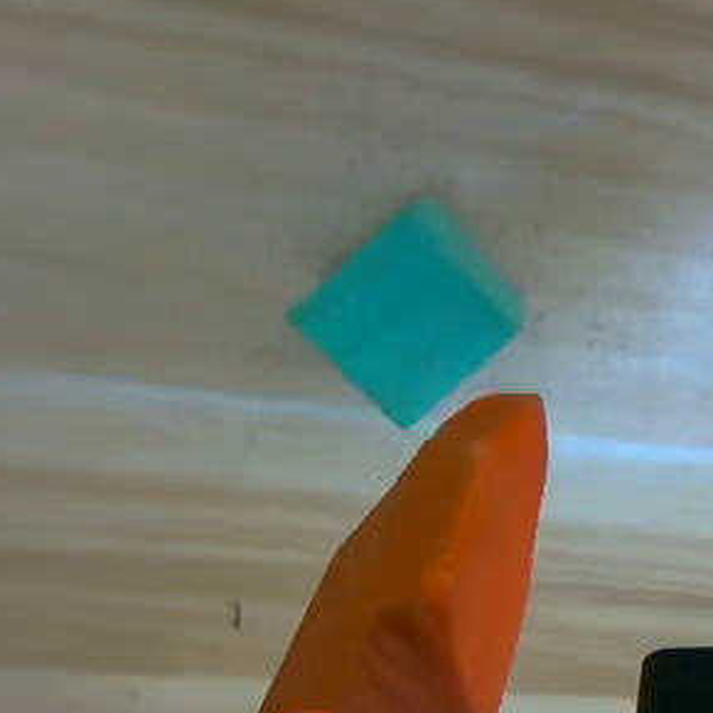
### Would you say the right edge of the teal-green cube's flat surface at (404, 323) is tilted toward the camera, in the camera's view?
yes

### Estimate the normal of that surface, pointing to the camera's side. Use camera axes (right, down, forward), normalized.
(-0.19, 0.24, -0.95)

